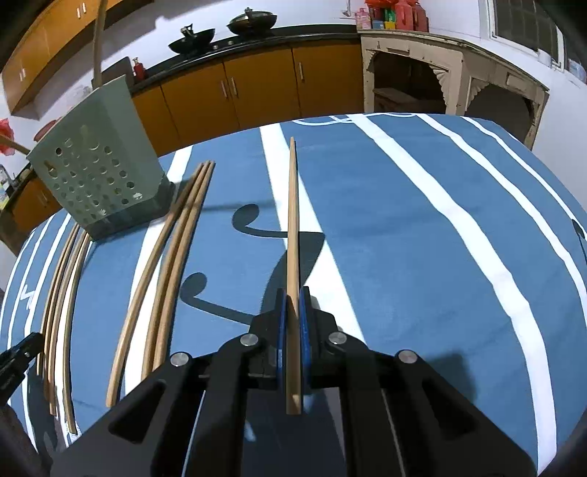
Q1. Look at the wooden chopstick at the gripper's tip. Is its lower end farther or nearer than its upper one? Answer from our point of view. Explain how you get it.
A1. Ends: lower (x=293, y=414); upper (x=293, y=137)
Axis, upper to lower (right, down, forward): x=0.00, y=0.75, z=-0.66
Result: Nearer.

